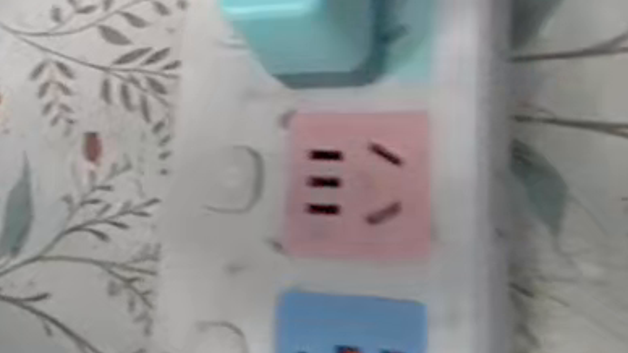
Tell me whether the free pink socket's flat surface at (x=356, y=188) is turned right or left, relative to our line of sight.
Left.
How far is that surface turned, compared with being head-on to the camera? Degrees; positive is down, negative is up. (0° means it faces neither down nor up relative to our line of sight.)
-16
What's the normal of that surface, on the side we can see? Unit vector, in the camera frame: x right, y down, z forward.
x=-0.30, y=-0.28, z=-0.91
